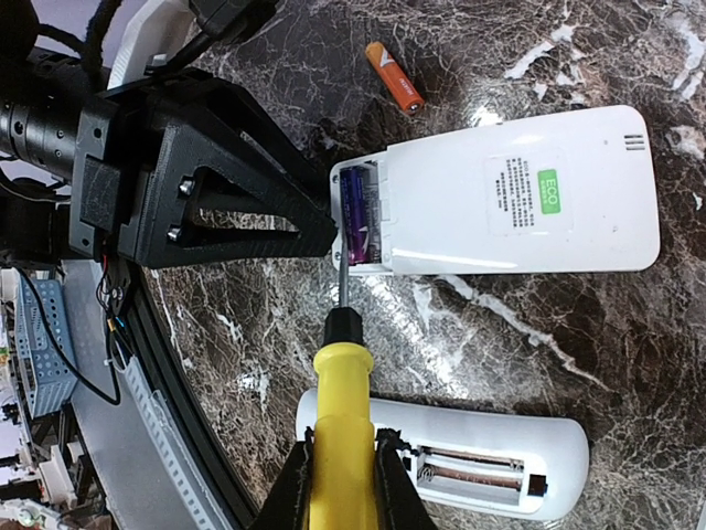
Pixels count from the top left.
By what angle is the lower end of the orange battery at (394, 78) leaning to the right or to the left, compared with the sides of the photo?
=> 34° to the right
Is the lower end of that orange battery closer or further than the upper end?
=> closer
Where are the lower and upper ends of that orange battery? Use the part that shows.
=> (416, 112) and (370, 44)
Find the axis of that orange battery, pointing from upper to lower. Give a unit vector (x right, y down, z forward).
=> [0.39, 0.89, -0.23]
